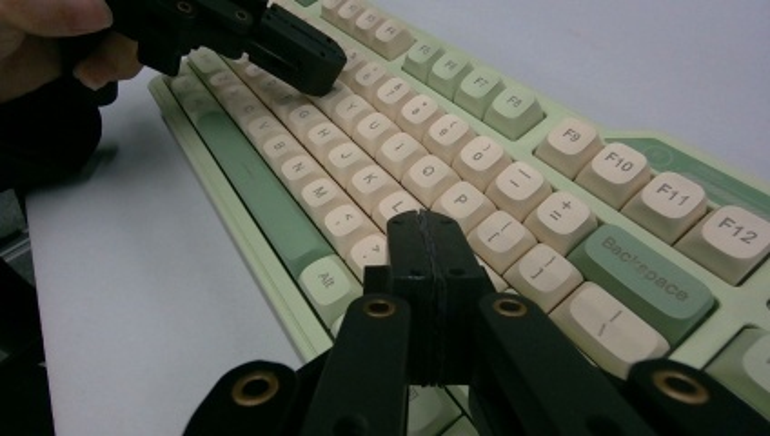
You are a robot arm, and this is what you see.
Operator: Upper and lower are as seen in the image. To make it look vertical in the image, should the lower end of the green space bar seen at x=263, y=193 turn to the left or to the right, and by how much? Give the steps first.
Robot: Ends: lower x=313, y=267; upper x=208, y=111
Result: Turn it left by 34 degrees
